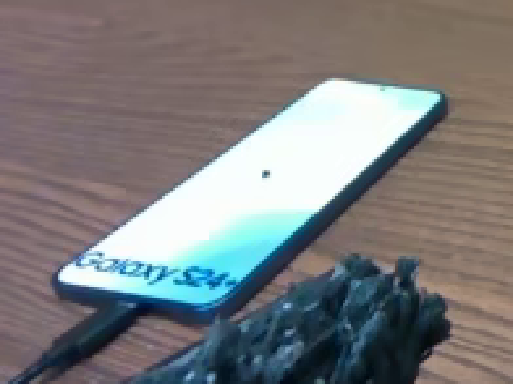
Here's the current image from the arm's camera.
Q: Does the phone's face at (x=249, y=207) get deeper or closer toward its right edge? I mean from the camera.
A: closer
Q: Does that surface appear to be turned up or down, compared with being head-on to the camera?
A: up
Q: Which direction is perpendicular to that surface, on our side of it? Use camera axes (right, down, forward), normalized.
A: [-0.26, -0.80, -0.54]
